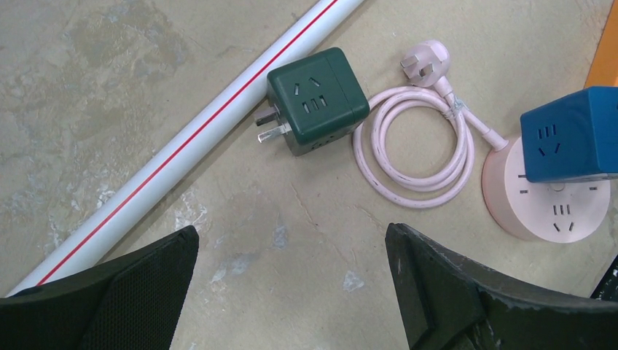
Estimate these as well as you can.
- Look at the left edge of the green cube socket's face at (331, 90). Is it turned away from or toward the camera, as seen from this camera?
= Toward
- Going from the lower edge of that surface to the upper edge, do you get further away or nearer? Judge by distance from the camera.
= Further away
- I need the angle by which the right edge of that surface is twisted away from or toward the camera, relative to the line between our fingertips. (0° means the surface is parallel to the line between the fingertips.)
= Away by 7 degrees
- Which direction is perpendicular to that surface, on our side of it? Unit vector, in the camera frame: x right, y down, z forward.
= x=0.11, y=-0.12, z=-0.99
